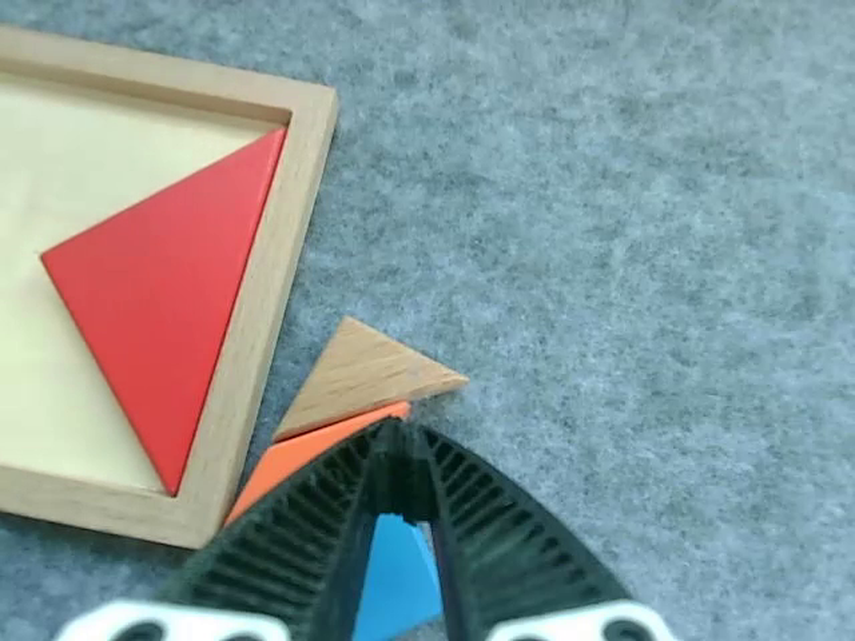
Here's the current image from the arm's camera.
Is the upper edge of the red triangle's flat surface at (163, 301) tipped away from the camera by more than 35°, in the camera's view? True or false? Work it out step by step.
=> Normal (right, down, forward): [0.03, -0.27, -0.96]
Result: false
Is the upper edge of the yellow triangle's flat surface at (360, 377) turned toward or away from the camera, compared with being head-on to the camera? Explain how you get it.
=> Normal (right, down, forward): [-0.01, -0.29, -0.96]
Result: away from the camera
